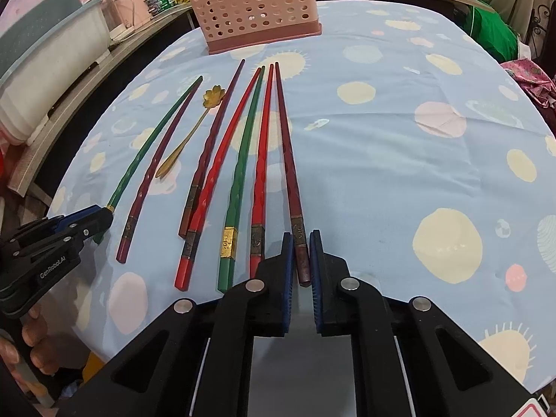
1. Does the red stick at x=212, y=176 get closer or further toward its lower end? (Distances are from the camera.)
Closer.
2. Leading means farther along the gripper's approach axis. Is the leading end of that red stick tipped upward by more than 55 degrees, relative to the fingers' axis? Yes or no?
No.
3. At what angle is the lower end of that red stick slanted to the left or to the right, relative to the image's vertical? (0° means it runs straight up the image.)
20 degrees left.
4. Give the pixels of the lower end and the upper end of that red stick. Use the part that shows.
x=179, y=290 and x=259, y=68
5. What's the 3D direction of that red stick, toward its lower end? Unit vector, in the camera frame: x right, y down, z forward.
x=-0.15, y=0.89, z=-0.44
